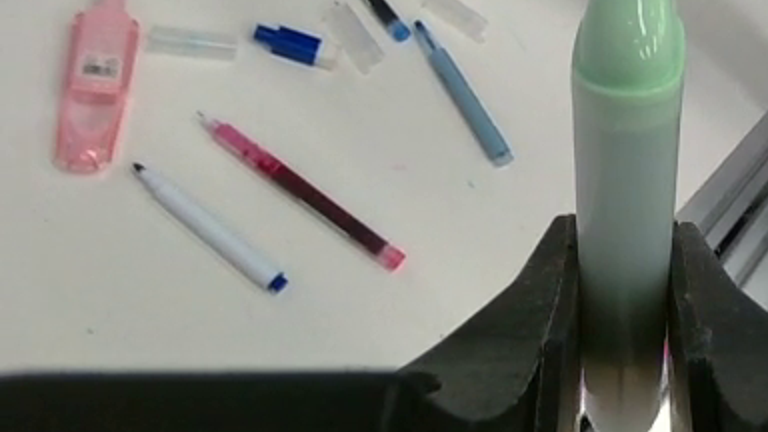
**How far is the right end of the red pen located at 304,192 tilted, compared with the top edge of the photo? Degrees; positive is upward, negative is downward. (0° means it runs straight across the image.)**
-36

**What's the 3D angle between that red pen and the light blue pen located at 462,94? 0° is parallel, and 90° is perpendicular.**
25°

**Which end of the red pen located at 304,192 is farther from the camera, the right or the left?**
left

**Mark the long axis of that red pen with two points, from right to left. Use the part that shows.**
401,263 and 199,114

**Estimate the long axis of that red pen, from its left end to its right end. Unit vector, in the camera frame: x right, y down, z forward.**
[0.79, 0.61, -0.10]

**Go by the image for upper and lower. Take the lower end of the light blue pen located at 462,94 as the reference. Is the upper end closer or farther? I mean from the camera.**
farther

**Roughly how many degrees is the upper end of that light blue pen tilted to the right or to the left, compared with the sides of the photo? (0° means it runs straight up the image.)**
33° left

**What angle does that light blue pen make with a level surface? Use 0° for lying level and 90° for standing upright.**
1°

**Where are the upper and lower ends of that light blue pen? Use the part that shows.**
415,22 and 507,164

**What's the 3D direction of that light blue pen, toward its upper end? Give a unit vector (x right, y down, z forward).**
[-0.48, -0.82, 0.31]

